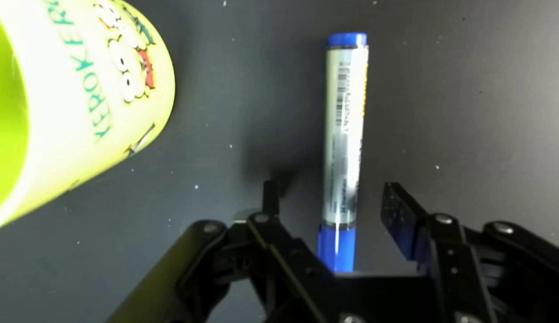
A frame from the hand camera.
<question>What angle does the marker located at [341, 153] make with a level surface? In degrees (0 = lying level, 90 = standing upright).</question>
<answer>1°.</answer>
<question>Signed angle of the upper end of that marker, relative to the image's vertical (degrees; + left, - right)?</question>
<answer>-3</answer>
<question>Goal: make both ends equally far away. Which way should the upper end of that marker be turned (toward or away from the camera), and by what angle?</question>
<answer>Turn it away from the camera by 17°.</answer>
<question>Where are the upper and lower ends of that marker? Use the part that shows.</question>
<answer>[347, 32] and [335, 271]</answer>
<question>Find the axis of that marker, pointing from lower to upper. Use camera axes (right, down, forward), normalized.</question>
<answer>[-0.01, -0.96, -0.28]</answer>
